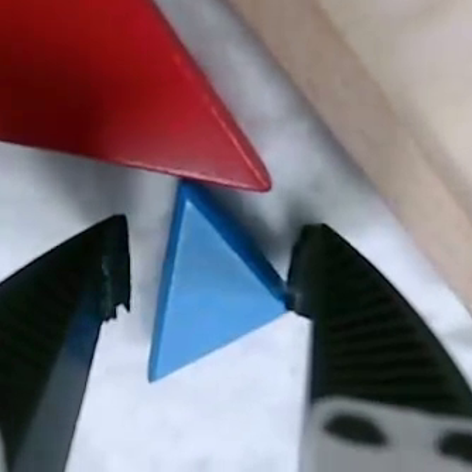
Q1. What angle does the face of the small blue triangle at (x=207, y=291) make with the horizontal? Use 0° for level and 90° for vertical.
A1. 2°.

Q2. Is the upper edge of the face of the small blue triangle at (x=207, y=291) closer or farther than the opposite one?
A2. Closer.

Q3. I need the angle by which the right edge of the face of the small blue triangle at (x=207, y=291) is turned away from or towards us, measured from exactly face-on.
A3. Away by 2°.

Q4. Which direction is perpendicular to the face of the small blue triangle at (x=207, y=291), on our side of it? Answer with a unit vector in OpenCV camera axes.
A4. [0.07, 0.58, -0.81]

